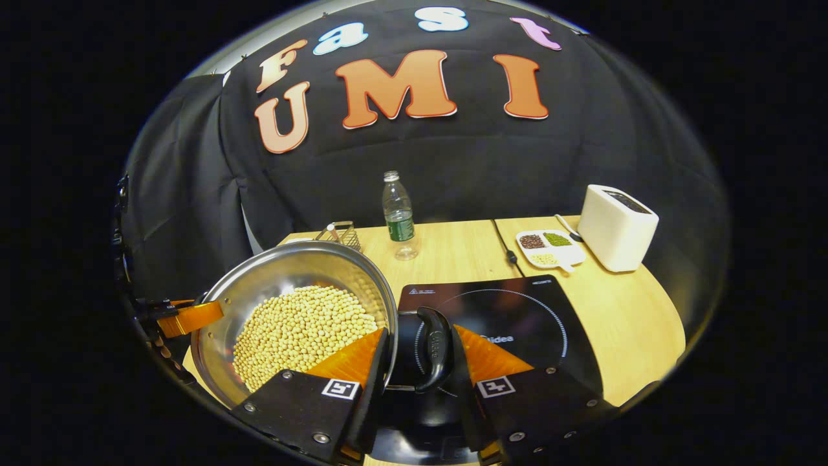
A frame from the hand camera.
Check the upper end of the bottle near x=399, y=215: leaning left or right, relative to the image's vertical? Left.
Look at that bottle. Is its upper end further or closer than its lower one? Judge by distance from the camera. Closer.
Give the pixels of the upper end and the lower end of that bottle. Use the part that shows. x=390, y=171 and x=408, y=259
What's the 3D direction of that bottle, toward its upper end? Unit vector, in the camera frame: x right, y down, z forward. [-0.15, -0.93, -0.32]
